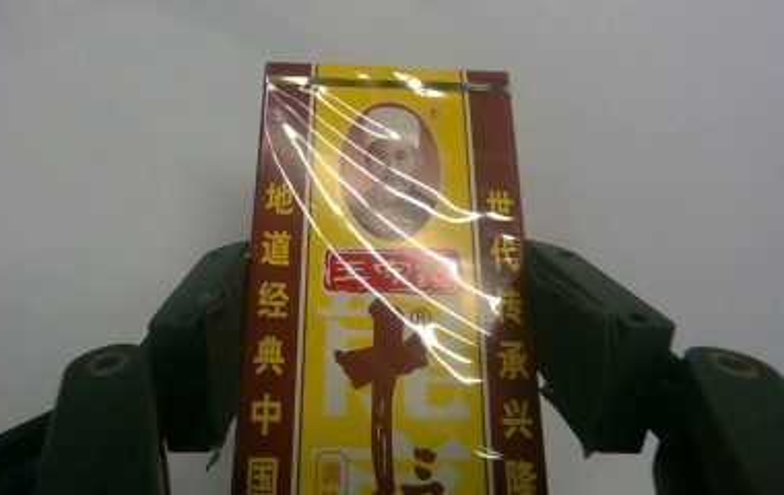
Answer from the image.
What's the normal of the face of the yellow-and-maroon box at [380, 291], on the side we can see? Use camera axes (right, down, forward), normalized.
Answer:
(0.11, -0.29, -0.95)
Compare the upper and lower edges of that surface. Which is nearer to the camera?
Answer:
The lower edge
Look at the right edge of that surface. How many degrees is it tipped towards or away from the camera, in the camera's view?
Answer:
5 deg away from the camera
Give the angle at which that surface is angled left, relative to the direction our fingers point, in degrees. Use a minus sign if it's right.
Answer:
0
